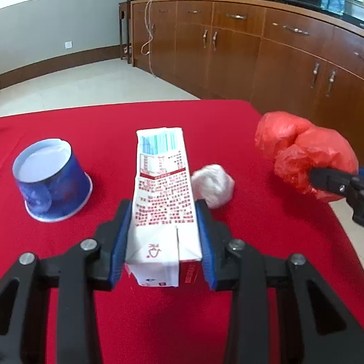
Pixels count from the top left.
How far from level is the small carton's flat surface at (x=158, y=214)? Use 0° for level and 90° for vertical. 7°
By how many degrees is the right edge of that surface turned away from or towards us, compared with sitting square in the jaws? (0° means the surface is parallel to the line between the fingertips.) 8° towards
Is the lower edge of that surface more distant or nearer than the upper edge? nearer
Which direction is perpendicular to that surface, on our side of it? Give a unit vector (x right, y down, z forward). [-0.05, -0.70, -0.71]
